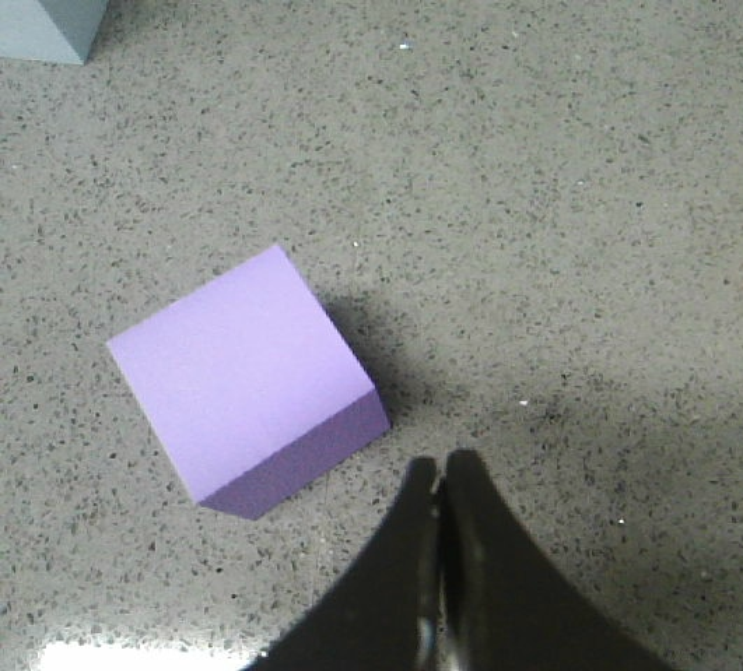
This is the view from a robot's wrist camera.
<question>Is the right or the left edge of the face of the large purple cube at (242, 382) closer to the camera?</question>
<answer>Right.</answer>
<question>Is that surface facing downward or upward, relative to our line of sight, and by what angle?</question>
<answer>Up by 15 degrees.</answer>
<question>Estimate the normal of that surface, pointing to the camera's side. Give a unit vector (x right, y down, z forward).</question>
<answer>[-0.10, -0.32, -0.94]</answer>
